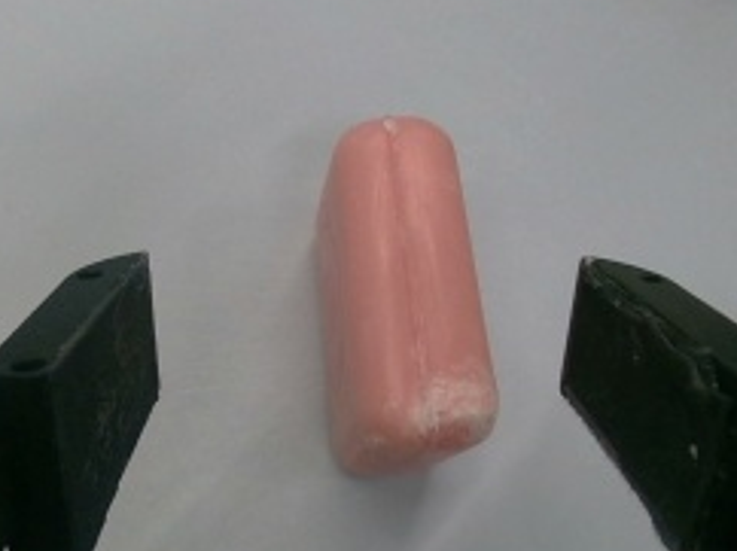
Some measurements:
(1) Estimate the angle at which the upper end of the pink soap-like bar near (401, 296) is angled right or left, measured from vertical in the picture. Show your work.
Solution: Ends: upper (382, 117); lower (420, 474)
Result: 6° left
